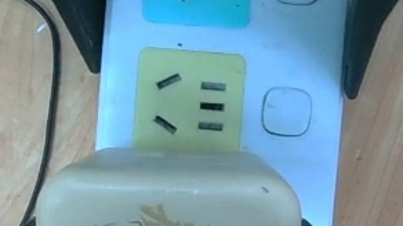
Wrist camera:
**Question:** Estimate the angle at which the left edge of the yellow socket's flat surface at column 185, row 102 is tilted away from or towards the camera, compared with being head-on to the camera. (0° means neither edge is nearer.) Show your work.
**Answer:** Normal (right, down, forward): [0.05, 0.01, -1.00]
Result: Towards by 1 degree.

